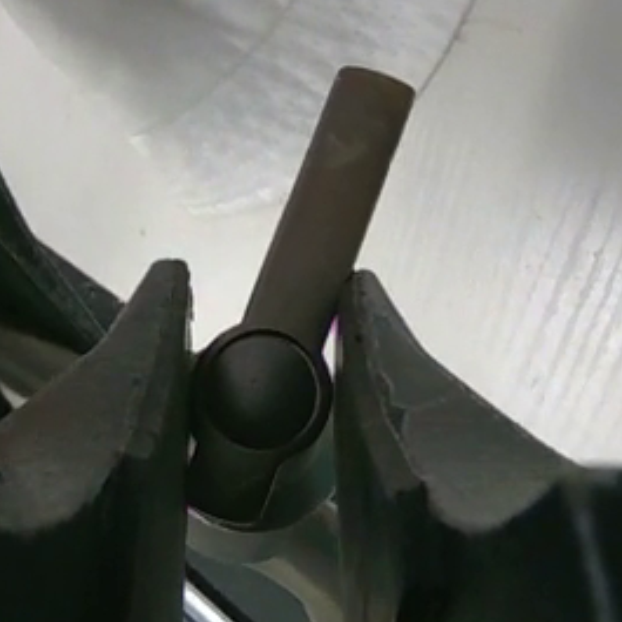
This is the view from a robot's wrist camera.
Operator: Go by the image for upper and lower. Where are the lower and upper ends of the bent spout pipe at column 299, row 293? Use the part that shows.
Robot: column 221, row 524 and column 374, row 71
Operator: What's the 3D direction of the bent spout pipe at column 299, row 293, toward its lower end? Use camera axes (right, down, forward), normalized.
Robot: x=-0.29, y=0.87, z=-0.39
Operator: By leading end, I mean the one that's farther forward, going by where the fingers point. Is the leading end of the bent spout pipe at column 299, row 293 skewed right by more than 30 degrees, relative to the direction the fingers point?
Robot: no
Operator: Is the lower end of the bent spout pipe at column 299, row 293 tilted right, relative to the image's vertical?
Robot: no
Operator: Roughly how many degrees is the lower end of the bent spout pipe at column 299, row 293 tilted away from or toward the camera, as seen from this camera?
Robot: 25 degrees toward the camera
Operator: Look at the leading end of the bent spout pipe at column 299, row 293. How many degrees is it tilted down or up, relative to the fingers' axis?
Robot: 7 degrees up
